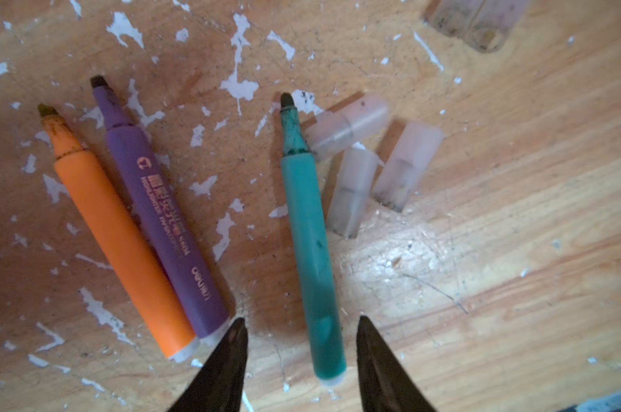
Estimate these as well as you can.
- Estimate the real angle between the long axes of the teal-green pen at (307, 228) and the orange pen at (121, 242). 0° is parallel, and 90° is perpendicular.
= 21°.
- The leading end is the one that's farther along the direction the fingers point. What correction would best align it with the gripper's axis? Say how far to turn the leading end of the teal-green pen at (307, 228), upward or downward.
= Turn it down by 64°.
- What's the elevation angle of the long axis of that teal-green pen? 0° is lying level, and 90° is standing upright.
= 3°.
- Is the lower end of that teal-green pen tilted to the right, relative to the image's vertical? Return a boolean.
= True
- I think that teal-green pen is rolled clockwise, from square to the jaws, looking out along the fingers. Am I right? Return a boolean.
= False
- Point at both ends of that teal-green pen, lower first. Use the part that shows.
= (334, 385) and (285, 93)
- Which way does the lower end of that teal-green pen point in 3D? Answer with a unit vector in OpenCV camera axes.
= [0.17, 0.98, 0.05]
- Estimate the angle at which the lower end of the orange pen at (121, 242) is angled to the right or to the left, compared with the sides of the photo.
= Right by 30°.
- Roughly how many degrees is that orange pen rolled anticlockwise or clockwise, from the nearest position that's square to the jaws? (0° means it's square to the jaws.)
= Anticlockwise by 33°.
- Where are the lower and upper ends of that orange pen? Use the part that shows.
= (188, 357) and (41, 104)
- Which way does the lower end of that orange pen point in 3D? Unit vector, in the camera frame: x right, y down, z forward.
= [0.51, 0.86, 0.09]
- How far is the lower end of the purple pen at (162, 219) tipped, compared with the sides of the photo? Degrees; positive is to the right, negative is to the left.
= 25
